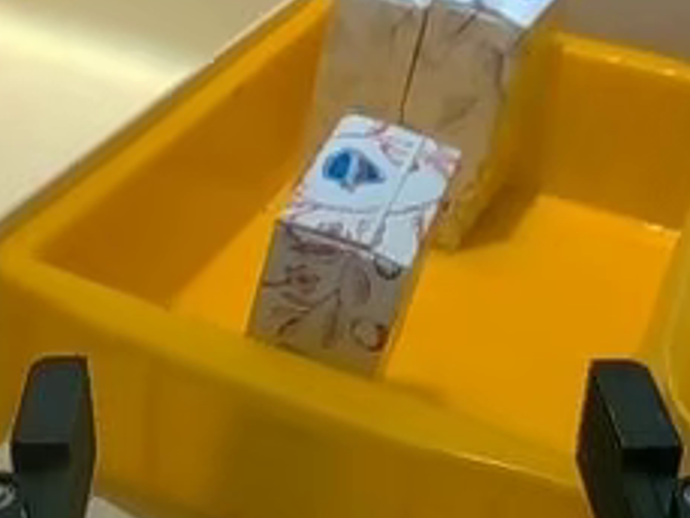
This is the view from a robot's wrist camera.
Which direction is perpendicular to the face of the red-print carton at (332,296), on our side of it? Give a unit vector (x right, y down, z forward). [-0.26, 0.54, -0.80]
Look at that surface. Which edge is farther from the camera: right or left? left
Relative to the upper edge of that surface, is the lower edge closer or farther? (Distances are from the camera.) farther
